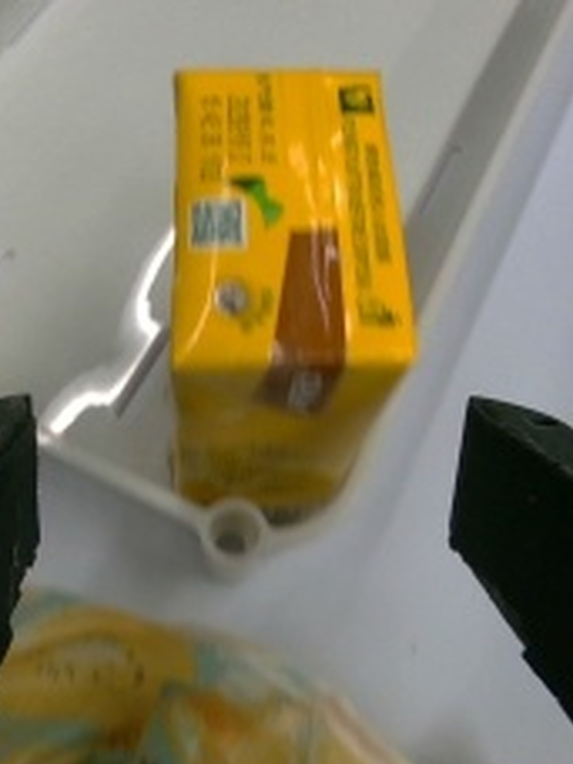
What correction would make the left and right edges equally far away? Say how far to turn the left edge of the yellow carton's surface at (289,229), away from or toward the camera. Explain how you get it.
Normal (right, down, forward): [0.11, -0.35, -0.93]
Result: turn it 7 deg away from the camera
